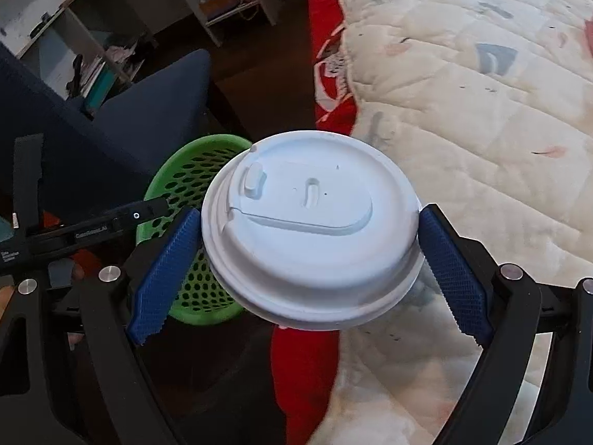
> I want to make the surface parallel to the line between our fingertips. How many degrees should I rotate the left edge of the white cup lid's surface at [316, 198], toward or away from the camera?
Turn it away from the camera by 7°.
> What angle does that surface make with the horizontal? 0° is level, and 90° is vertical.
29°.
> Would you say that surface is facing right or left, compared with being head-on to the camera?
Right.
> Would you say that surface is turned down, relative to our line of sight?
Nope.
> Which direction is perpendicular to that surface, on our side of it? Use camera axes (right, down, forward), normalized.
x=0.11, y=-0.49, z=-0.86
